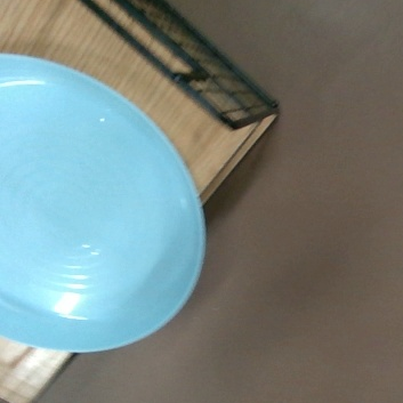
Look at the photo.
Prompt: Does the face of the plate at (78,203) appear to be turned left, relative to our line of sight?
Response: yes

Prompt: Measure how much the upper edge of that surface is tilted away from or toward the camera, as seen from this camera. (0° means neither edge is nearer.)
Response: toward by 14 degrees

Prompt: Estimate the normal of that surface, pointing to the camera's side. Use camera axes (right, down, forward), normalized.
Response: x=-0.29, y=0.19, z=-0.94

